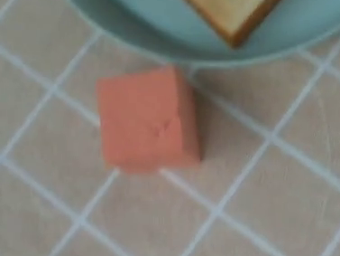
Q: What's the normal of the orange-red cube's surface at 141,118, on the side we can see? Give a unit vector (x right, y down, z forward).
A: x=-0.22, y=-0.20, z=-0.95
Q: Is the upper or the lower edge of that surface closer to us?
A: Lower.
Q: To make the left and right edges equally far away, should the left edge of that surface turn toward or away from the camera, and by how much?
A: Turn it 15 degrees toward the camera.
